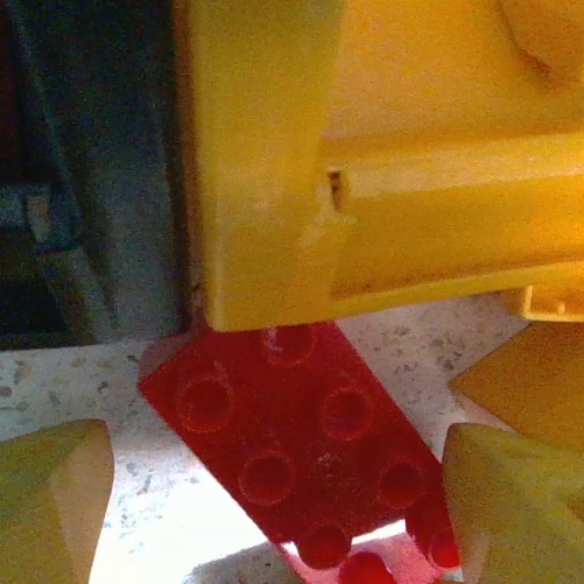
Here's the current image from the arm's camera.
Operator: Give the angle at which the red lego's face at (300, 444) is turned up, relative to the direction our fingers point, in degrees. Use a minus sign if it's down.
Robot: 18
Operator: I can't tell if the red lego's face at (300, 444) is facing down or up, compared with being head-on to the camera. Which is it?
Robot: Down.
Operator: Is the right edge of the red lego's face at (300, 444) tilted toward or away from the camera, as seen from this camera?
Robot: Away from the camera.
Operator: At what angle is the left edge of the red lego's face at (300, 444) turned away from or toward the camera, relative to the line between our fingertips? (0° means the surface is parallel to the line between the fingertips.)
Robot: Toward the camera by 12°.
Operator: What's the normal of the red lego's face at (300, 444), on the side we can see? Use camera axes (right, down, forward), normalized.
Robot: [0.24, 0.21, -0.95]
